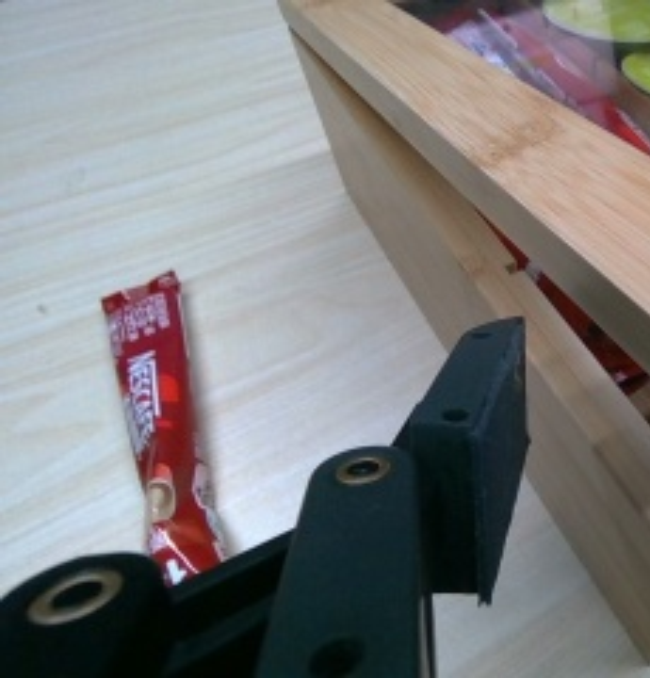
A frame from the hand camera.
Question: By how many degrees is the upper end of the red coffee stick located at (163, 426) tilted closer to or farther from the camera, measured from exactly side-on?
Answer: 43° farther

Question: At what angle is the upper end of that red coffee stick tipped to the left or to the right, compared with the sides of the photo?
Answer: 11° left

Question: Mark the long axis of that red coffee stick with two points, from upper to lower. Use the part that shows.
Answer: (135, 274) and (192, 578)

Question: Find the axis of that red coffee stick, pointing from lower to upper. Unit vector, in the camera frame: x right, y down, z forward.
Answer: x=-0.26, y=-0.66, z=0.71

